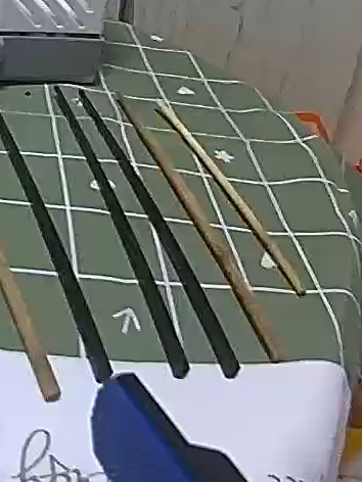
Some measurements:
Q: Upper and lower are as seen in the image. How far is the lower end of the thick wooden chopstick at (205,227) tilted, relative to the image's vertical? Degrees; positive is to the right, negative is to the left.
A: 31
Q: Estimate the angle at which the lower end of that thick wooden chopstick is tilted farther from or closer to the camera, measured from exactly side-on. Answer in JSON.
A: {"direction": "closer", "degrees": 41}
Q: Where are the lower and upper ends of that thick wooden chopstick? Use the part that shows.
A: (279,362) and (119,99)
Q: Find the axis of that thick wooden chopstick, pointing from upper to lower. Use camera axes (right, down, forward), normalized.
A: (0.40, 0.67, -0.62)
